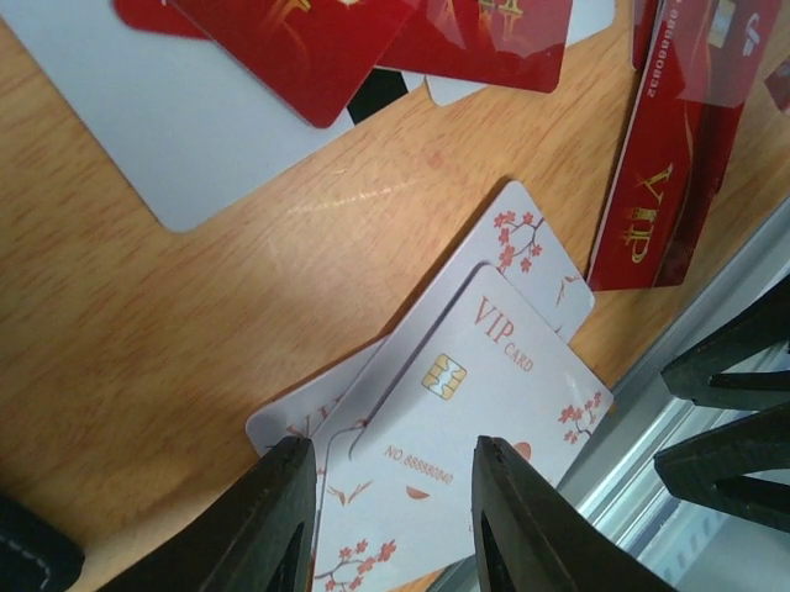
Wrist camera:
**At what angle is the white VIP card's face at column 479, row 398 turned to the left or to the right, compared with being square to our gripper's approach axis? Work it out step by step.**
Normal (right, down, forward): [0.54, 0.30, -0.79]
Fingers: [0.01, -0.44, 0.90]
Result: 33 deg right

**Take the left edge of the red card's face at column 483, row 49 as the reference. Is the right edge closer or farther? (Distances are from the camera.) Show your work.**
Normal (right, down, forward): [0.53, 0.31, -0.79]
Result: farther

